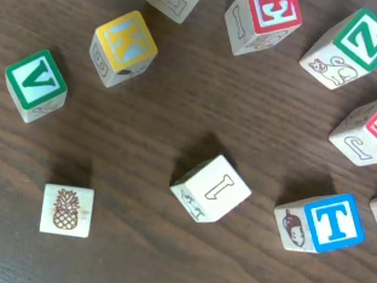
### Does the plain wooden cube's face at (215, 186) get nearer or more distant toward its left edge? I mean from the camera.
nearer

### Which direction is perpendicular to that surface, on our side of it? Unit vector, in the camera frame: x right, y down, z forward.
x=0.33, y=-0.19, z=-0.92

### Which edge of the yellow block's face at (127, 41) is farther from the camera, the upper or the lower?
the upper edge

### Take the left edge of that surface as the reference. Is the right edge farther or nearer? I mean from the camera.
farther

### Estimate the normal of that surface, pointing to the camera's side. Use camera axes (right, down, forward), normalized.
x=0.35, y=-0.18, z=-0.92

